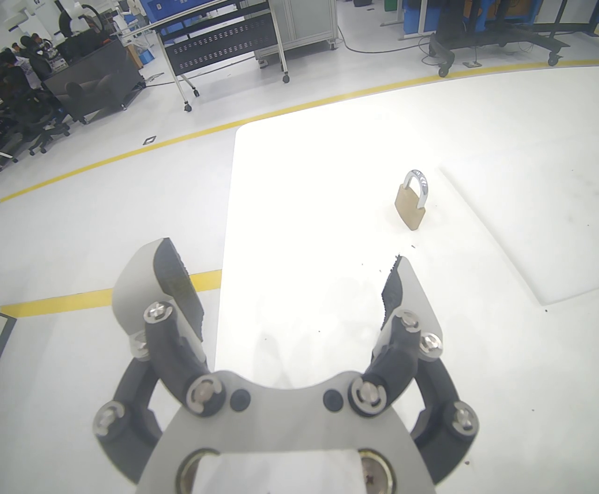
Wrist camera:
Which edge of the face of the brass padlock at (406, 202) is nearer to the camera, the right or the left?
Right.

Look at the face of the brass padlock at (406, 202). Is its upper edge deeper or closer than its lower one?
Closer.

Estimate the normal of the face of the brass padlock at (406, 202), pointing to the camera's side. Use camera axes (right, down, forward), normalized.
x=-0.97, y=0.23, z=-0.10

